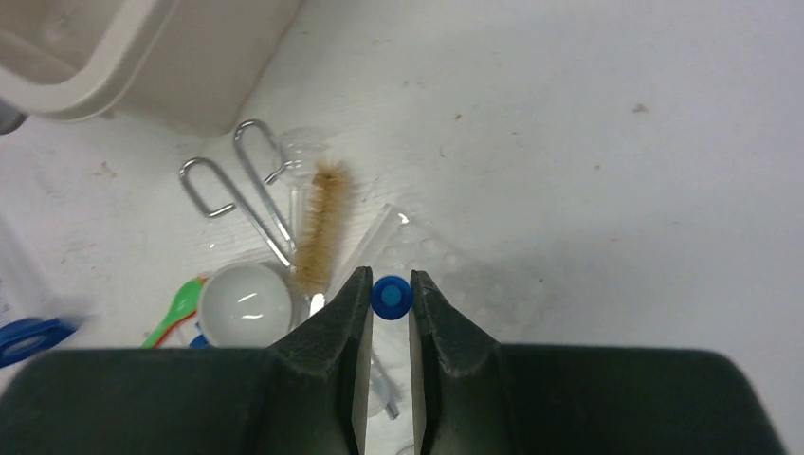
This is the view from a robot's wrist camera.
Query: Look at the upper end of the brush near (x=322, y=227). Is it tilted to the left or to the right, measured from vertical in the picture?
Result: Right
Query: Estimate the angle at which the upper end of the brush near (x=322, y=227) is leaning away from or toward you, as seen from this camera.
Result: 4° toward
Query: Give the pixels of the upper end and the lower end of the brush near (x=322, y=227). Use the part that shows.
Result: (x=336, y=161) and (x=307, y=295)
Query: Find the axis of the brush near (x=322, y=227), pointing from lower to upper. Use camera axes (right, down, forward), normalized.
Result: x=0.21, y=-0.98, z=-0.02
